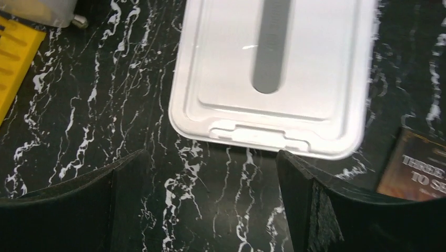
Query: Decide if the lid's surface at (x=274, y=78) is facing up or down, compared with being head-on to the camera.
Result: up
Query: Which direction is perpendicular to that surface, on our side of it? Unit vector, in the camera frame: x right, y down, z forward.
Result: x=-0.14, y=-0.09, z=-0.99
